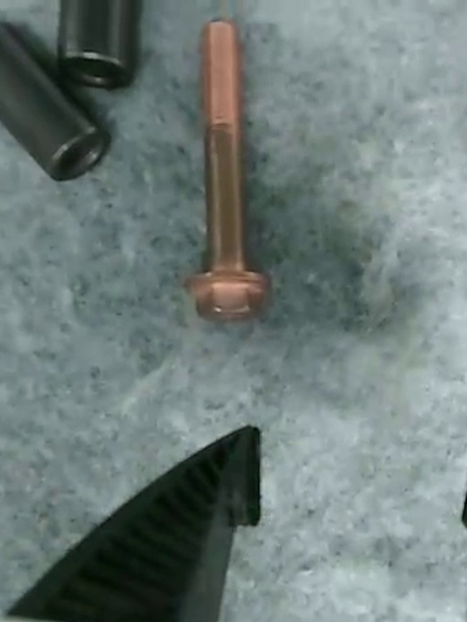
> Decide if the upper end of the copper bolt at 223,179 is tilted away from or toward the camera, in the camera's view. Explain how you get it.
Ends: upper 219,19; lower 227,320
Axis, lower to upper (right, down, forward): (-0.02, -0.99, 0.15)
Result: Away
